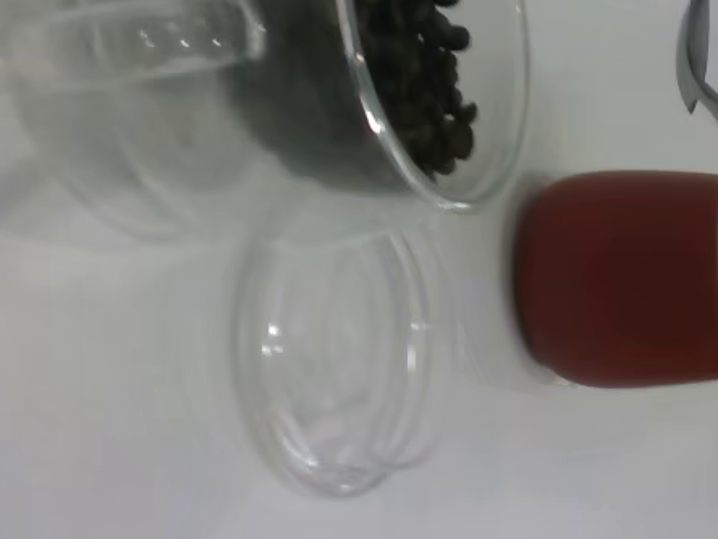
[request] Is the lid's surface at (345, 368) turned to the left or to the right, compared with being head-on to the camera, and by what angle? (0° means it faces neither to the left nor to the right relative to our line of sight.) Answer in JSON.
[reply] {"direction": "right", "degrees": 55}
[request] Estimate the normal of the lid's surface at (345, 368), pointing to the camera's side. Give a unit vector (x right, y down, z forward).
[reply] [0.83, -0.02, -0.56]
